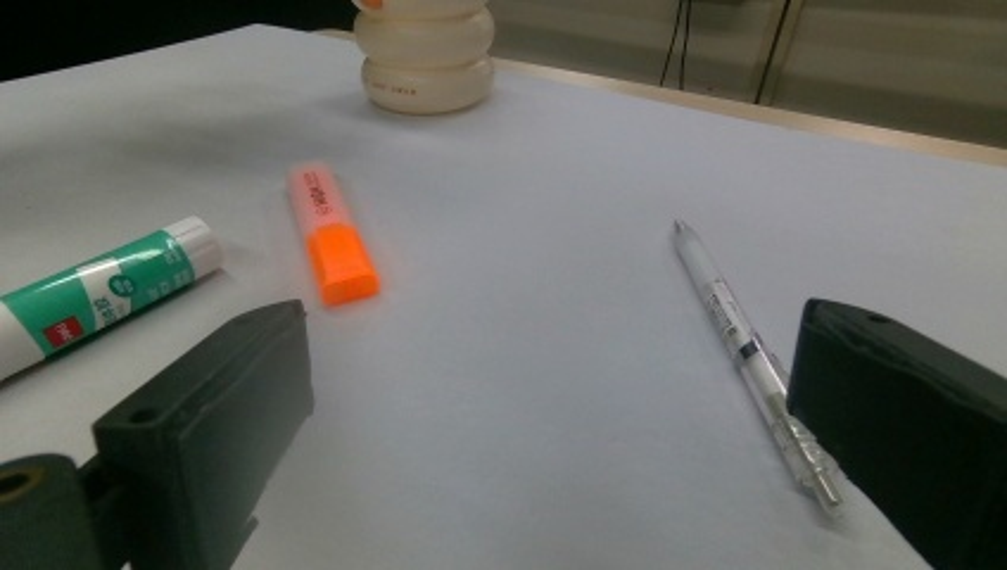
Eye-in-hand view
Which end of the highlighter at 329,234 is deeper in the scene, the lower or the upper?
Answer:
Upper
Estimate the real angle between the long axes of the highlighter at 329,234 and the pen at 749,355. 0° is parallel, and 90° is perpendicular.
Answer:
23 degrees
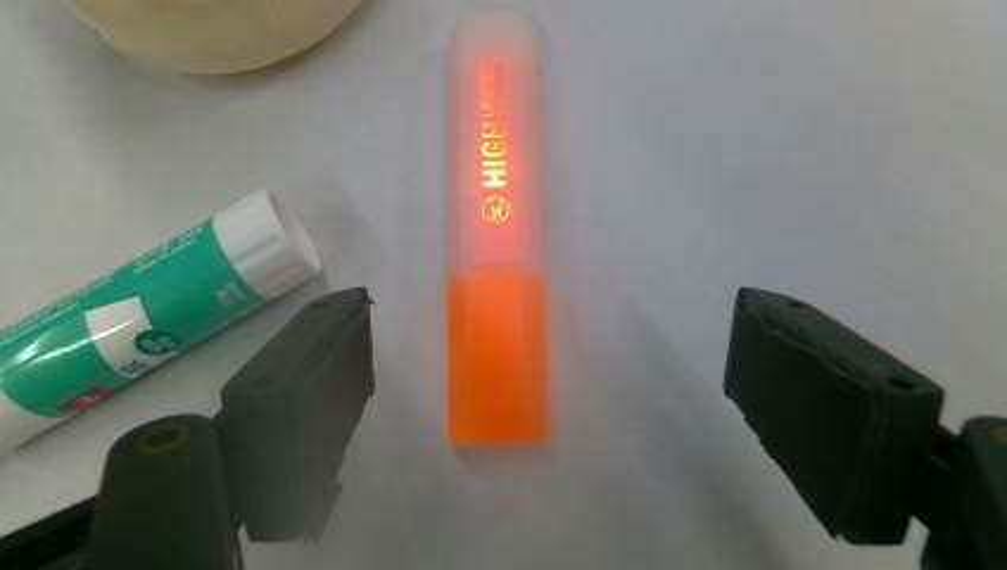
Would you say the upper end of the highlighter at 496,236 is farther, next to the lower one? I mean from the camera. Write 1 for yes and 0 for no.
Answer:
1
